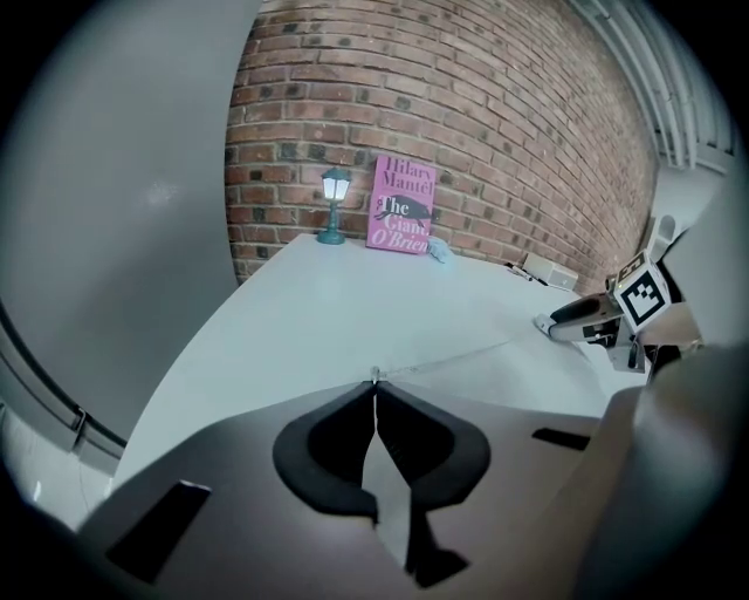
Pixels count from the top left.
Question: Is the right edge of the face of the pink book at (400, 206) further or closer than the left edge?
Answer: further

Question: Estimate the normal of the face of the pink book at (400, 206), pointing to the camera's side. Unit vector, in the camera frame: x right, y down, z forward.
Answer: [0.16, 0.26, -0.95]

